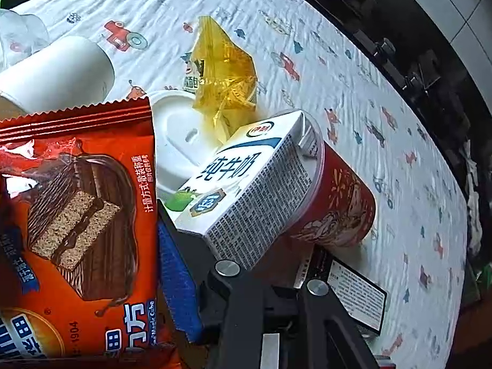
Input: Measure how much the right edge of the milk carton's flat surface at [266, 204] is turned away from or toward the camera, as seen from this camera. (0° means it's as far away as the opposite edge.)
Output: 48° away from the camera
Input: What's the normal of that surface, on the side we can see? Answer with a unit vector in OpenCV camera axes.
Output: x=0.70, y=-0.02, z=-0.72
